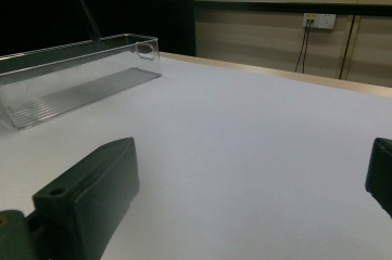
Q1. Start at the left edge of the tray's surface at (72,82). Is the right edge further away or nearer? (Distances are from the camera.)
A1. further away

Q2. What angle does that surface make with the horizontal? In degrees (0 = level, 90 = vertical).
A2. 87°

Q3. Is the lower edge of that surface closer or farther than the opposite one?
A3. farther

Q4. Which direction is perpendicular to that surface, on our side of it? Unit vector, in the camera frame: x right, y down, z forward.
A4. x=0.74, y=0.35, z=-0.58

